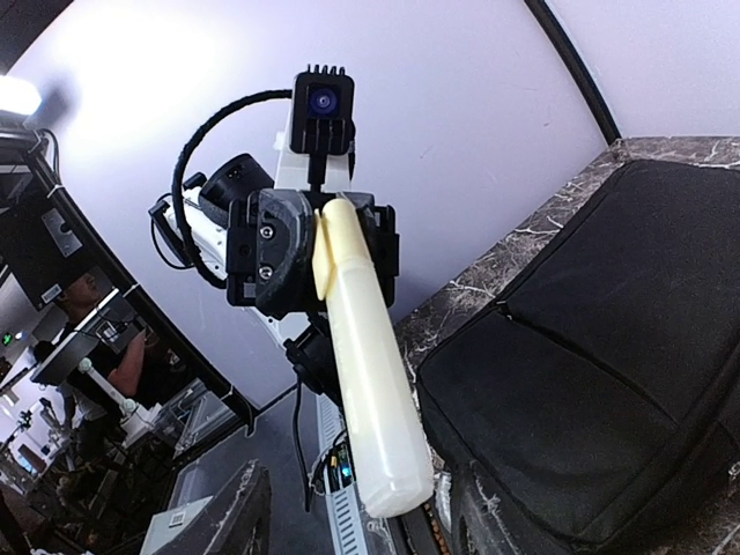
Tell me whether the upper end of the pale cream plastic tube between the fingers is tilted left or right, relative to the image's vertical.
left

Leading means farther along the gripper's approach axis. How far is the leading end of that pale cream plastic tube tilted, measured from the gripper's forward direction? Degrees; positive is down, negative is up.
-18

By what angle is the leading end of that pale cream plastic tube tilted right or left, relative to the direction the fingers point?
11° left

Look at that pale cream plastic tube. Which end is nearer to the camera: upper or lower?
lower

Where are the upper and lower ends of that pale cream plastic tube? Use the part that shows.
(329,200) and (406,513)

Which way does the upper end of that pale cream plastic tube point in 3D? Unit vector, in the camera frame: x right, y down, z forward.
x=-0.20, y=-0.67, z=0.72

